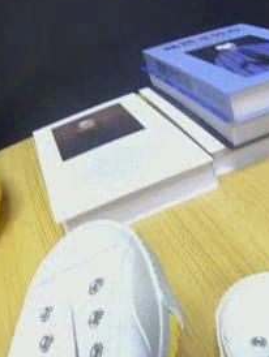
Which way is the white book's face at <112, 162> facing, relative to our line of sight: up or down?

up

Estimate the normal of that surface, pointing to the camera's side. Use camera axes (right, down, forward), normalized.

[-0.28, -0.80, -0.53]

